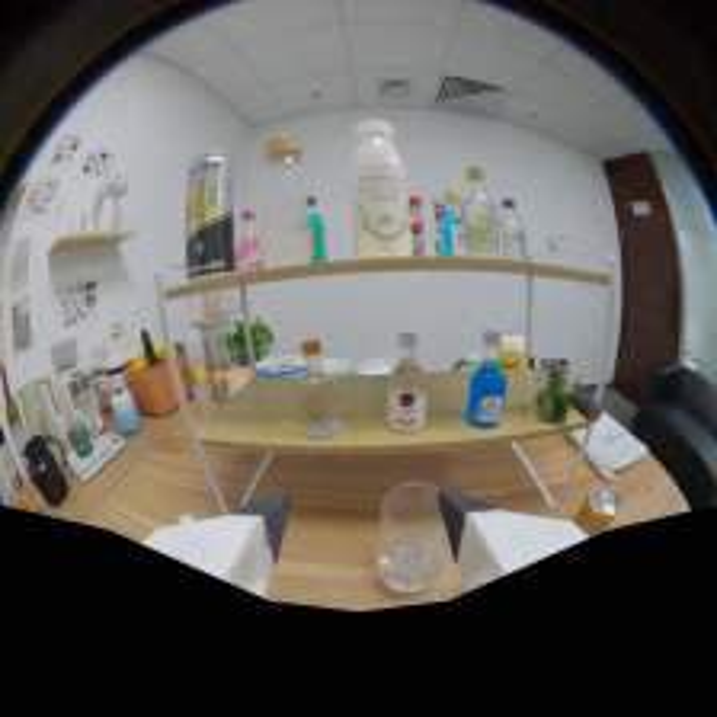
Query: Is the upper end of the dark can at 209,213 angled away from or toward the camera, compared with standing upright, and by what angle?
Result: 1 deg away from the camera
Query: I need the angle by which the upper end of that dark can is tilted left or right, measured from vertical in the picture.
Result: 2 deg right
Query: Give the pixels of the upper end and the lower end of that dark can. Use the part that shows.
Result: 214,154 and 210,273
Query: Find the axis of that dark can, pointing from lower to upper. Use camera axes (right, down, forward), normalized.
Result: [-0.05, -0.96, -0.26]
